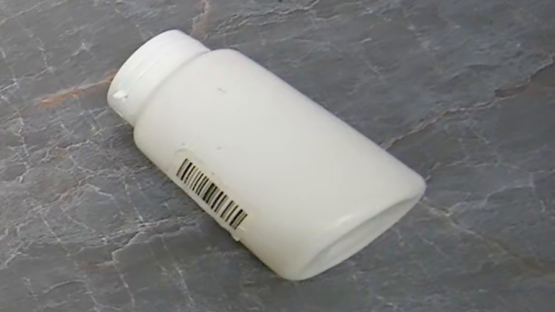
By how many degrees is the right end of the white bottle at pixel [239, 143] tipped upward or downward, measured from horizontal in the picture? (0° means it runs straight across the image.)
downward by 38°

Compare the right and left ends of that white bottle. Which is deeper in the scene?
the left end

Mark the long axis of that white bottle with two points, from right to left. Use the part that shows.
[369, 244] and [128, 57]

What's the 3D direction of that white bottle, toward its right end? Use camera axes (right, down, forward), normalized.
x=0.68, y=0.66, z=-0.31

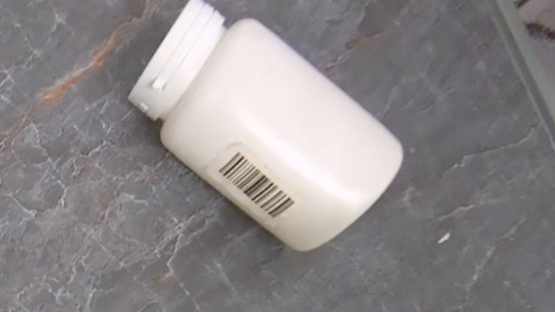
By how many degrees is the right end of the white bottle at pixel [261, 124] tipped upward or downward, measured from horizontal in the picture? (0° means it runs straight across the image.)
downward by 40°

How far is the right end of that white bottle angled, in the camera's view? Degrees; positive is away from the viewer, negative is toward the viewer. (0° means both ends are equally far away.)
8

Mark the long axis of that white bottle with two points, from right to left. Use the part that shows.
[365, 210] and [162, 41]

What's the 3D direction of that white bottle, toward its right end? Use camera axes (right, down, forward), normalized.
x=0.74, y=0.65, z=0.18

